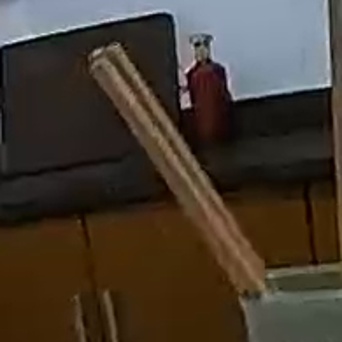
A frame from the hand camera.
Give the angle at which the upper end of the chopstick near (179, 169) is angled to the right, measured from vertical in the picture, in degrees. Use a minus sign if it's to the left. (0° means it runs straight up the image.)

-33

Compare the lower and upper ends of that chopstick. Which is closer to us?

Upper.

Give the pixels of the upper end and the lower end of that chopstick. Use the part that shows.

(99, 47) and (260, 292)

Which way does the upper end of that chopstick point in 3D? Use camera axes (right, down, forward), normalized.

[-0.55, -0.82, -0.15]

